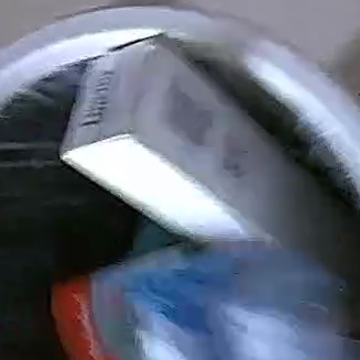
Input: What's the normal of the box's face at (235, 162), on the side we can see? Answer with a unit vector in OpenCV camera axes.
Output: (0.74, -0.12, -0.66)
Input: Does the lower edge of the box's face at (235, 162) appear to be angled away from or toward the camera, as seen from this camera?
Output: toward
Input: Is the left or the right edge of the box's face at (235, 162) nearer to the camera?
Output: left
